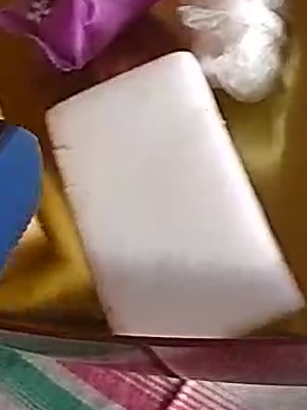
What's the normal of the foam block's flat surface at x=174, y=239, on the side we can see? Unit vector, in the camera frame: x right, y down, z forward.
x=-0.26, y=-0.37, z=-0.89
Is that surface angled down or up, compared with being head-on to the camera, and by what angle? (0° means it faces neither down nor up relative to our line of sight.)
19° up
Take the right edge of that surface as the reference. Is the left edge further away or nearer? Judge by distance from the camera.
Further away
